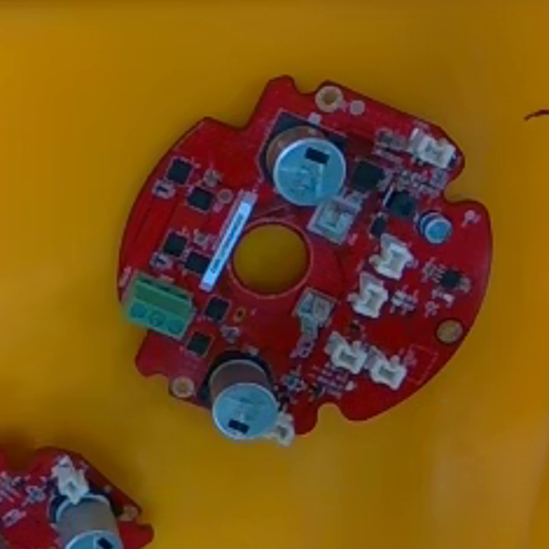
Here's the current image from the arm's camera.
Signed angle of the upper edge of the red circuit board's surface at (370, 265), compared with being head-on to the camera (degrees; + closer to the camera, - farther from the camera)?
21

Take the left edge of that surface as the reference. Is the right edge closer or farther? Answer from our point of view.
farther

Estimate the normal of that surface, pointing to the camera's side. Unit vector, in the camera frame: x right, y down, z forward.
[0.12, 0.35, -0.93]

